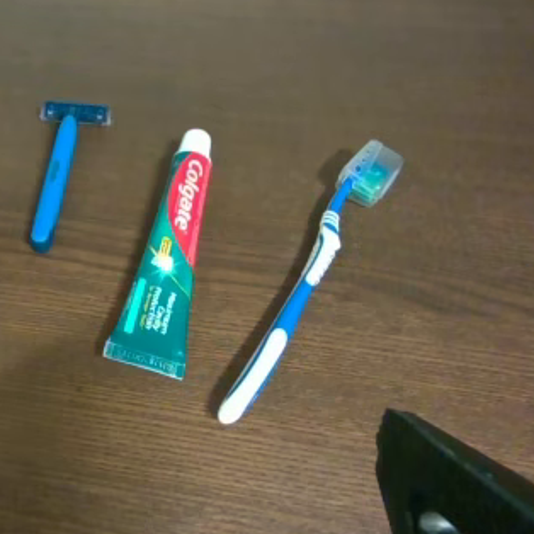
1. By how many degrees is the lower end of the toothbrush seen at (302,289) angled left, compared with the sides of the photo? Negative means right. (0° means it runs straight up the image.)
27
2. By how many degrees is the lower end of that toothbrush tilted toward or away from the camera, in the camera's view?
Toward by 44 degrees.
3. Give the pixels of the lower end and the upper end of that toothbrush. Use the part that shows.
(230,428) and (378,142)
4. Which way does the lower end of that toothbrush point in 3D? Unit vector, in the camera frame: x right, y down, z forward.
x=-0.37, y=0.66, z=-0.65
